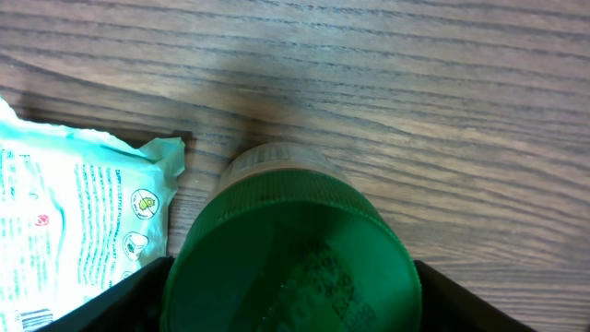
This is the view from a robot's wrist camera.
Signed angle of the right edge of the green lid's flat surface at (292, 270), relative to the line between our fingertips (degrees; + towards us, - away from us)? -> -6
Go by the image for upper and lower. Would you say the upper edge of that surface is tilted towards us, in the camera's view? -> yes
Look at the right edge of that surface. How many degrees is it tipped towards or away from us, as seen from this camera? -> 6° away from us
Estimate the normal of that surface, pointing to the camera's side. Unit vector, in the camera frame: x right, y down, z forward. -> (0.10, 0.13, -0.99)
